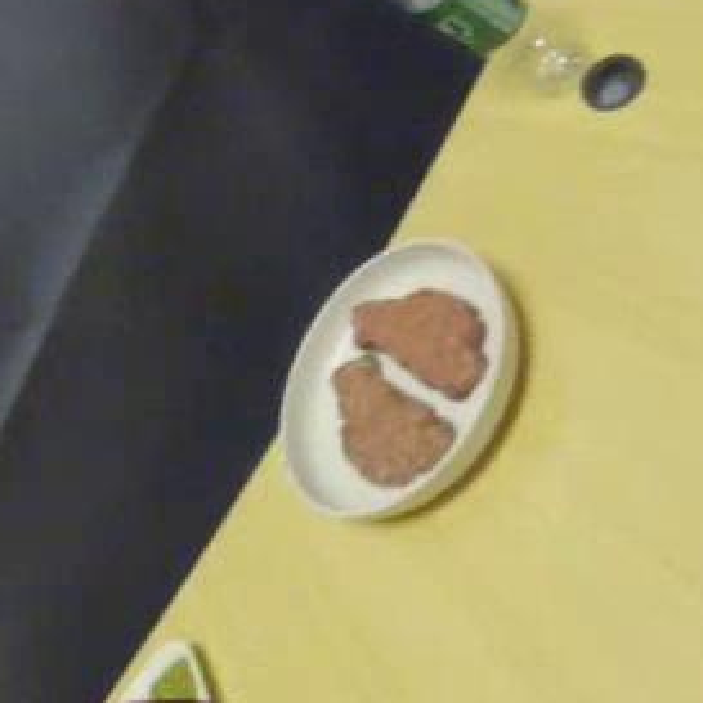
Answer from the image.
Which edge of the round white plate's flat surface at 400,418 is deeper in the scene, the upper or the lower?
The upper edge.
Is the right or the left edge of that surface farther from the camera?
The left edge.
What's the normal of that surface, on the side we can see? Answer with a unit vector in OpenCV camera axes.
x=-0.74, y=-0.38, z=-0.56
